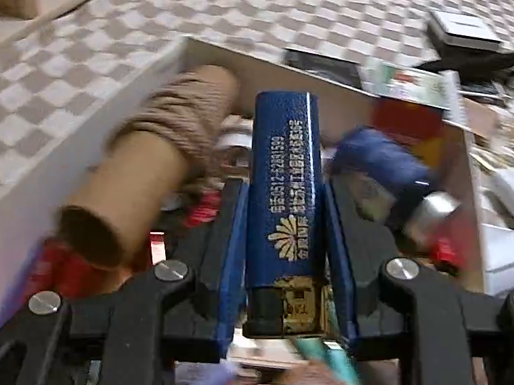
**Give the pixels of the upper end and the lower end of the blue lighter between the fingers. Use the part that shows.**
x=287, y=91 and x=285, y=338

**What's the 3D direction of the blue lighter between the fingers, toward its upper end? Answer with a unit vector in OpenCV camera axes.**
[0.04, -0.92, 0.38]

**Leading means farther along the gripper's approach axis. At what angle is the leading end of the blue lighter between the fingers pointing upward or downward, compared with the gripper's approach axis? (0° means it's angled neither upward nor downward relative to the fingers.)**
37° upward.

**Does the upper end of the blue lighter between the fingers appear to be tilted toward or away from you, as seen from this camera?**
Away from me.

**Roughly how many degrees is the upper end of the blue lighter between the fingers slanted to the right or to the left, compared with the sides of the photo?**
1° to the right.

